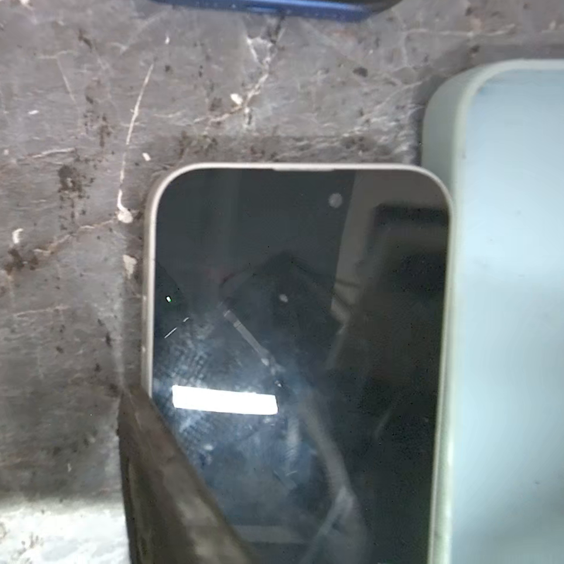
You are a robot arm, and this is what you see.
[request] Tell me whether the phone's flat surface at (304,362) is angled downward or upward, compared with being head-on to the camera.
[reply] down
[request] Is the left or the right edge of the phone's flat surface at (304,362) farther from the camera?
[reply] right
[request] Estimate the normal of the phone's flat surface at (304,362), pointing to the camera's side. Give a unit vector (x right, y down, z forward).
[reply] x=0.47, y=0.24, z=-0.85
